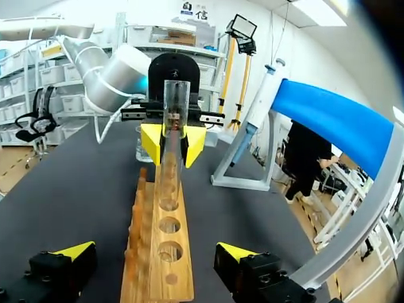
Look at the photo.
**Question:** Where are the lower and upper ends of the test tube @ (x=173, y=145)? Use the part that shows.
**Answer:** (x=167, y=210) and (x=177, y=80)

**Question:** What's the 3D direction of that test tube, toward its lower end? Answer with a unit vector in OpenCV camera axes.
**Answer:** (-0.15, 0.93, 0.33)

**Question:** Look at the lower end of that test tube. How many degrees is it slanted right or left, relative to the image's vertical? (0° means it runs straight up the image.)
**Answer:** Left by 4°.

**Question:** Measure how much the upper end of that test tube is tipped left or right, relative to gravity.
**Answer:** Left by 3°.

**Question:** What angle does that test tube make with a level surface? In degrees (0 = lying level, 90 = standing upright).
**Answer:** 85°.

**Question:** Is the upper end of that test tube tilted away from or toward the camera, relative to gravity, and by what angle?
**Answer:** Away by 4°.

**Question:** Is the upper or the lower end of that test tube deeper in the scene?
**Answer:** Lower.

